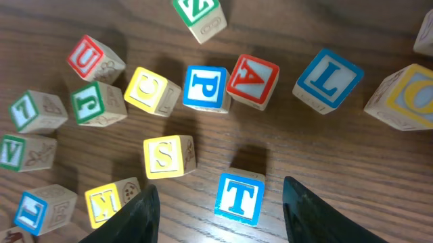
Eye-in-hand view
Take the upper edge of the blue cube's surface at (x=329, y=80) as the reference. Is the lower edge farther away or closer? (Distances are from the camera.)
Closer
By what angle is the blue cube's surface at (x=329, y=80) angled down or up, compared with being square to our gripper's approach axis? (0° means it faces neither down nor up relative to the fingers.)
30 deg up
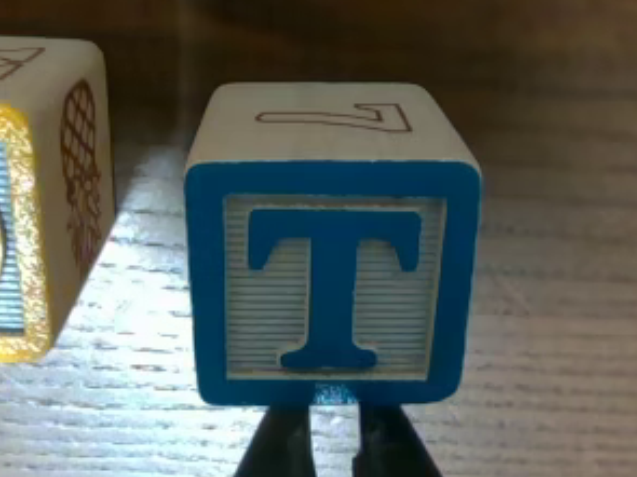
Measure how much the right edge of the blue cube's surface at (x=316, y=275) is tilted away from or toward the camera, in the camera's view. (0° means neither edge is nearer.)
2 deg away from the camera
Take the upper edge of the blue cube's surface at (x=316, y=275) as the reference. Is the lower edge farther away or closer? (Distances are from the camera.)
Farther away
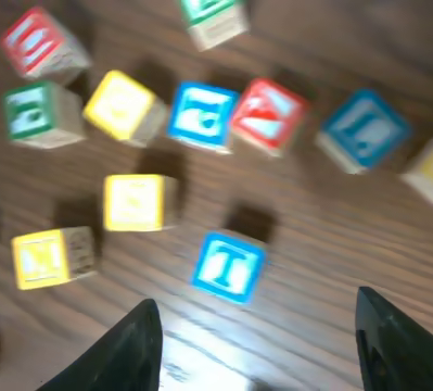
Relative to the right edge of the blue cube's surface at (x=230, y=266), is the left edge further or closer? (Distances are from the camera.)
Further
